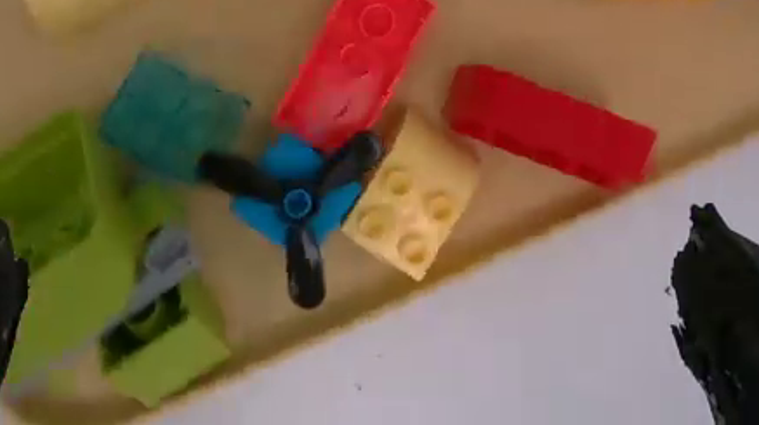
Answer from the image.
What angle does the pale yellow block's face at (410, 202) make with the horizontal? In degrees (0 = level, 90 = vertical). 6 deg
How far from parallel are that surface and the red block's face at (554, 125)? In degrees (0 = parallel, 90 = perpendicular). 4 deg
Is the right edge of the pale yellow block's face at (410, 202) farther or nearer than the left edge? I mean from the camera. farther
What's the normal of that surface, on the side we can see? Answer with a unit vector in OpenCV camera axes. x=0.22, y=0.11, z=-0.97
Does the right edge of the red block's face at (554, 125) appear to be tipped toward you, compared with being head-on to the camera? no
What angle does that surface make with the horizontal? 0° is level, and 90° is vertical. 4 deg
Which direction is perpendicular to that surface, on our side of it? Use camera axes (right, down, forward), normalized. x=0.15, y=0.12, z=-0.98
